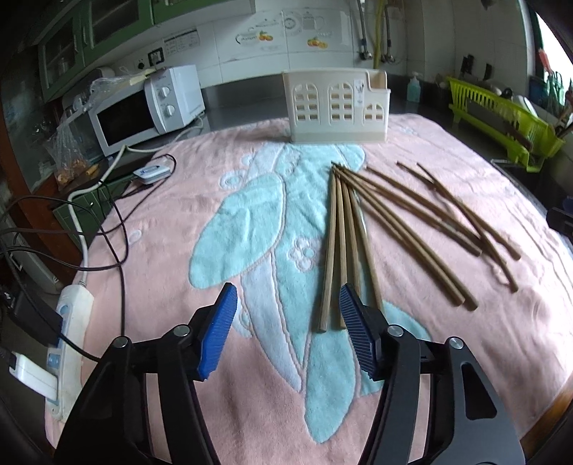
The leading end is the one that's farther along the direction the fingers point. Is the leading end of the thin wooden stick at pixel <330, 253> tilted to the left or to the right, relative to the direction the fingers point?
right
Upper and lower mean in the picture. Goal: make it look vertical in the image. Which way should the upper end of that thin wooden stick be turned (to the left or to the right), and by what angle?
turn it 4° left
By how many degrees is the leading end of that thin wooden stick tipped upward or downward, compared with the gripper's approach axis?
31° up
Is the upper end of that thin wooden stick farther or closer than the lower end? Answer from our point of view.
farther
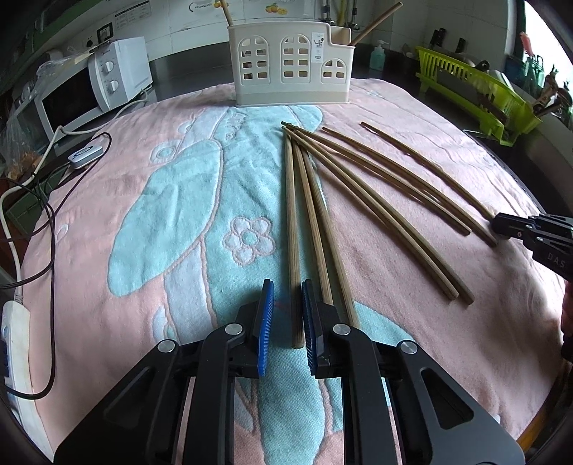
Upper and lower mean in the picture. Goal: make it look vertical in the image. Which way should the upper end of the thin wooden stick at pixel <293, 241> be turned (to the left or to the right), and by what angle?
turn it 2° right
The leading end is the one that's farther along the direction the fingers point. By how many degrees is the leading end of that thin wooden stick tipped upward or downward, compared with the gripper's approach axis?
38° up
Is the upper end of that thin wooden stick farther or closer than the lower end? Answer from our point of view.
farther
